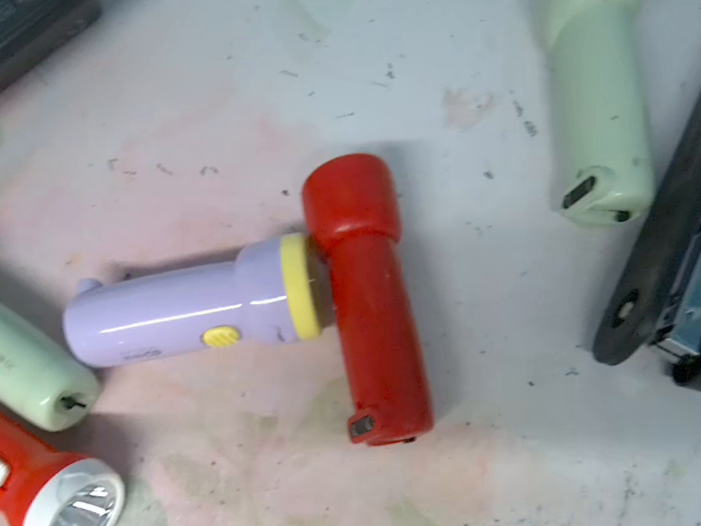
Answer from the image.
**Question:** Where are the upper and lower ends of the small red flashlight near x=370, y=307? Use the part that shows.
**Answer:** x=336, y=158 and x=401, y=443

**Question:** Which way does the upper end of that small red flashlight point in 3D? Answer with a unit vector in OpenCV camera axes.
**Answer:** x=-0.23, y=-0.90, z=0.37

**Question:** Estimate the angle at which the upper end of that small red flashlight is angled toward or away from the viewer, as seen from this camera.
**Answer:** 18° away

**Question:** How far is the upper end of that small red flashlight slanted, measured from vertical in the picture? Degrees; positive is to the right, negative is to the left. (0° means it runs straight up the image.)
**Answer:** -13

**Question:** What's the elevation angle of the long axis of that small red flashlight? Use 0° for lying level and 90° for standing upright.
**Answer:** 3°

